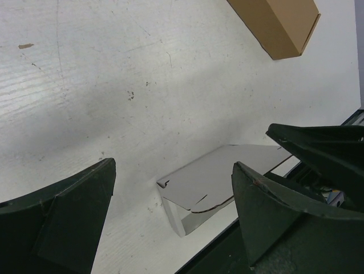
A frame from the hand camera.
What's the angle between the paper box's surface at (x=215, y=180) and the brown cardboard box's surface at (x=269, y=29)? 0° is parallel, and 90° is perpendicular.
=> 51°
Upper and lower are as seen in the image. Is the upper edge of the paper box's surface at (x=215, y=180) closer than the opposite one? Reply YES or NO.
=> NO
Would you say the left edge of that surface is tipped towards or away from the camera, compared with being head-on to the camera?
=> away
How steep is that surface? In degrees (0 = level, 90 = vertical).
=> 83°
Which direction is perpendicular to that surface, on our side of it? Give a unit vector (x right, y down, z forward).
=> x=-0.33, y=-0.93, z=-0.17
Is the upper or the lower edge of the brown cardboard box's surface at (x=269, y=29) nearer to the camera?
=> upper
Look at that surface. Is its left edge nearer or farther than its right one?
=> farther
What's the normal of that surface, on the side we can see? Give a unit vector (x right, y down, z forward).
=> x=-0.42, y=0.87, z=-0.25
